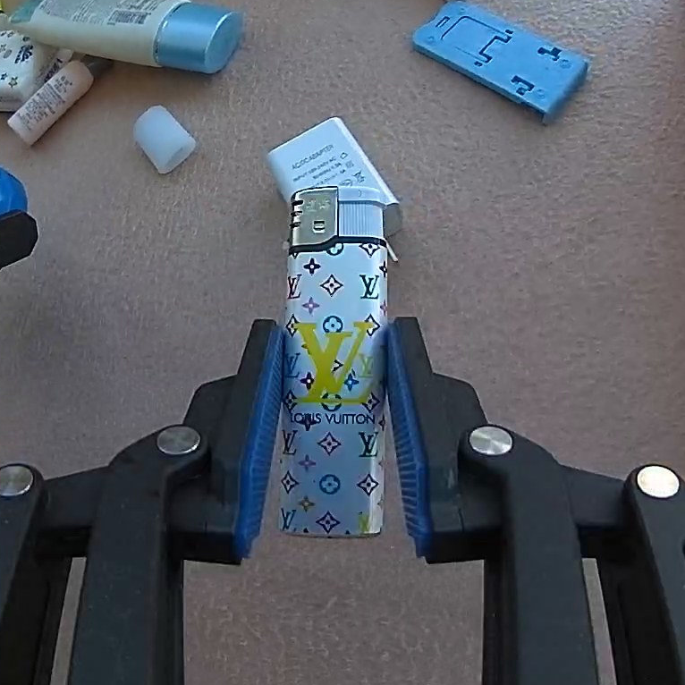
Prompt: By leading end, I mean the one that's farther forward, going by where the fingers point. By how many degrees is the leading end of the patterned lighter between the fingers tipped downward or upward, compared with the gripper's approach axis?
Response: Up by 53°.

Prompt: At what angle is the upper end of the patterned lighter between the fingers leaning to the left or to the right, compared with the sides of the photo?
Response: 0°.

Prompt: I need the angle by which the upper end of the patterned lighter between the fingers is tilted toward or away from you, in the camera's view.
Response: Away by 5°.

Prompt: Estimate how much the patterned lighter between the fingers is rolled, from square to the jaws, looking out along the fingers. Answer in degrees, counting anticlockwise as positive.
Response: 0

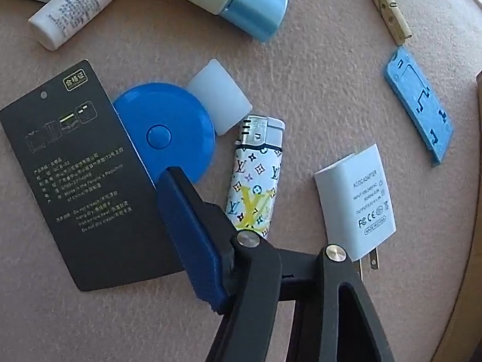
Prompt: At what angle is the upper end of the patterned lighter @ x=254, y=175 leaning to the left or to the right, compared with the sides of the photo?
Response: Right by 5°.

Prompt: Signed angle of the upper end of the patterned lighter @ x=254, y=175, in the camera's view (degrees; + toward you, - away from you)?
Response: -10

